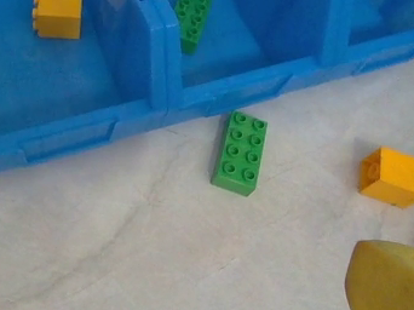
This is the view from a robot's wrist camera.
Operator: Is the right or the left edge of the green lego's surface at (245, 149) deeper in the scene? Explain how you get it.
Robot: Normal (right, down, forward): x=0.26, y=-0.43, z=-0.87
Result: right
